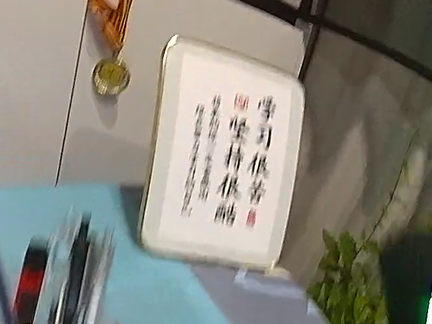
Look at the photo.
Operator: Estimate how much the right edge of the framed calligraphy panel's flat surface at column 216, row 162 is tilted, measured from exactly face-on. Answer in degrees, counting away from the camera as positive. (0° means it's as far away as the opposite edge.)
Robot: 27
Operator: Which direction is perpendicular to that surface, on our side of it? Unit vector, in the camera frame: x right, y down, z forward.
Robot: (0.45, 0.02, -0.89)
